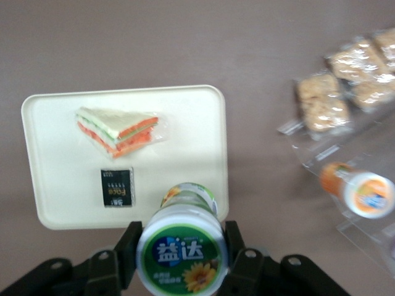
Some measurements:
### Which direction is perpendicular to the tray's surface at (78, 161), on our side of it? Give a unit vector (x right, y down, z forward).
[-0.04, 0.14, -0.99]

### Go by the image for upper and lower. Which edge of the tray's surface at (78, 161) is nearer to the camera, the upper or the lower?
The upper edge

